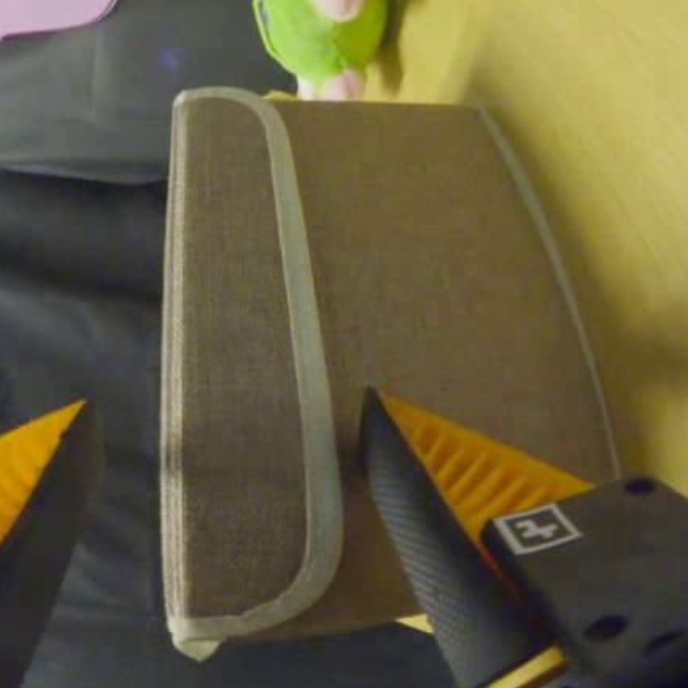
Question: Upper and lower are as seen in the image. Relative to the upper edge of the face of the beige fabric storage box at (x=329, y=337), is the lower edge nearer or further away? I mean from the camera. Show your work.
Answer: Normal (right, down, forward): (0.32, -0.35, -0.88)
Result: Nearer.

